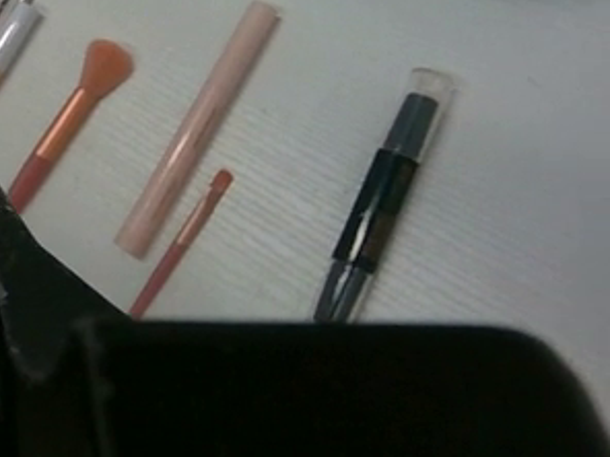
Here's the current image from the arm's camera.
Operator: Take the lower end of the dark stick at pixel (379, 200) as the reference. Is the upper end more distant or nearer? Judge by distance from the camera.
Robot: More distant
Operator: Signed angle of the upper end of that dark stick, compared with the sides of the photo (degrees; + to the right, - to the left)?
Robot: 23
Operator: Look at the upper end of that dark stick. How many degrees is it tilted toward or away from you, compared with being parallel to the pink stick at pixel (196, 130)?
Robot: 0°
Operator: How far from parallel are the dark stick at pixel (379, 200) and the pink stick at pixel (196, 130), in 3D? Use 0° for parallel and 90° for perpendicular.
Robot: 6°
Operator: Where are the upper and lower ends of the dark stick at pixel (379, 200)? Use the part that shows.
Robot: (434, 72) and (325, 325)
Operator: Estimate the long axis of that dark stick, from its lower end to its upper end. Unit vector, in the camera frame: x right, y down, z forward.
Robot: (0.40, -0.91, 0.08)
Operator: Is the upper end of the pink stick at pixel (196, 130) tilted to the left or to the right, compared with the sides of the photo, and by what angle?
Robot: Right by 30°
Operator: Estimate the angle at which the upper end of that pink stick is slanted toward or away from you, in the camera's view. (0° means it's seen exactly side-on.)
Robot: Away by 6°
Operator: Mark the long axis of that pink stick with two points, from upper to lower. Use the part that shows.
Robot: (269, 5) and (125, 252)
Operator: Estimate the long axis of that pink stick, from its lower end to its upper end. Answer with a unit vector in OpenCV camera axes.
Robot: (0.49, -0.87, 0.07)
